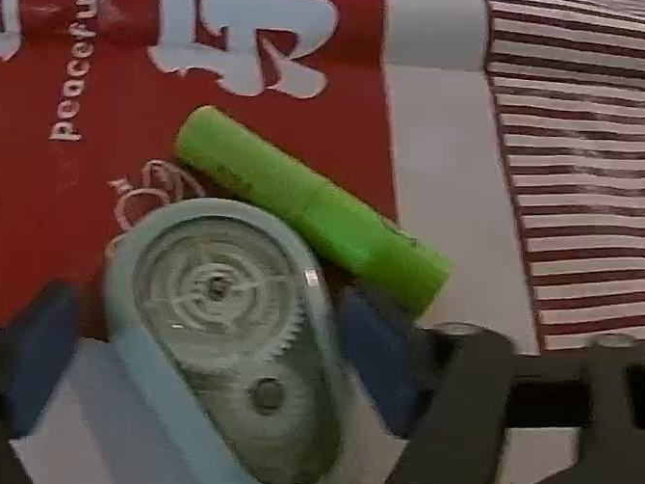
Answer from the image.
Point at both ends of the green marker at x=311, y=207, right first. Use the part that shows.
x=436, y=293 and x=185, y=121

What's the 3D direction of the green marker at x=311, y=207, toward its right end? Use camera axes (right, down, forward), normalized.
[0.82, 0.57, -0.11]

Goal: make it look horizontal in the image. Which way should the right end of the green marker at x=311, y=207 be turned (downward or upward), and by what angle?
turn it up by 34 deg

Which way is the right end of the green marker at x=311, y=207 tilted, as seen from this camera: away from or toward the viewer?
toward

